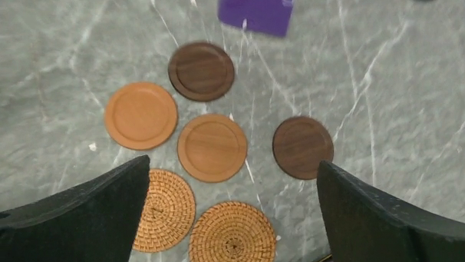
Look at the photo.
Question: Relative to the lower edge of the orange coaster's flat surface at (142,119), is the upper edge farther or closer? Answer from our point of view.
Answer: Farther

